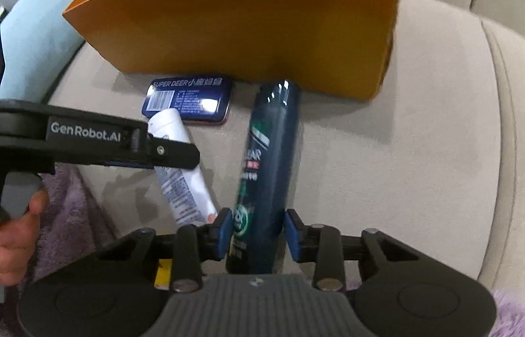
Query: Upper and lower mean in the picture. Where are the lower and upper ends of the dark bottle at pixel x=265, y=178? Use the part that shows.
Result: x=250, y=276 and x=280, y=79
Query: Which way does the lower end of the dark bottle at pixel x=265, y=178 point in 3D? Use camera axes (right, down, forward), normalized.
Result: (-0.15, 0.98, -0.10)
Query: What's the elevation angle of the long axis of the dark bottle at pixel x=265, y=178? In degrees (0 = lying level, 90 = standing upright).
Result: 9 degrees
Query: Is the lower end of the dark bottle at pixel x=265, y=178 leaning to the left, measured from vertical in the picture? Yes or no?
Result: yes
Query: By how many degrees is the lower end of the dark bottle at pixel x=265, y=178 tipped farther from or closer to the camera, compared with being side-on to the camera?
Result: 4 degrees closer to the camera
